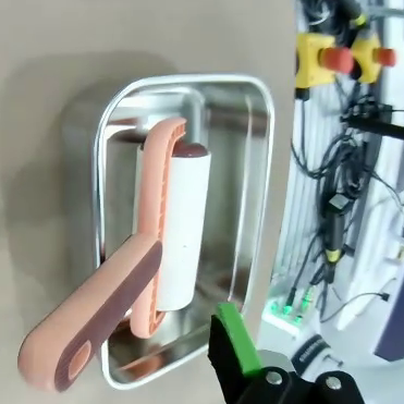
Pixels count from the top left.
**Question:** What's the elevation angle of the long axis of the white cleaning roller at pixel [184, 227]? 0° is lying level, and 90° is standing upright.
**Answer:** 1°.

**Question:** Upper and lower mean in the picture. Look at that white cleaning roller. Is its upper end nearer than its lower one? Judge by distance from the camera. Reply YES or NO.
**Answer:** YES

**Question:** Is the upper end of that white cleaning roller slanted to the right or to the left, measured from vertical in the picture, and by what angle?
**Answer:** 6° right.

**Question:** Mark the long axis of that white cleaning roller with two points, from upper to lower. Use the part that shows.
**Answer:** [191, 142] and [174, 312]

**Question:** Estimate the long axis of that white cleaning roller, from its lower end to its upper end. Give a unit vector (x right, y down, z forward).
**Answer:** x=0.10, y=-0.93, z=-0.34

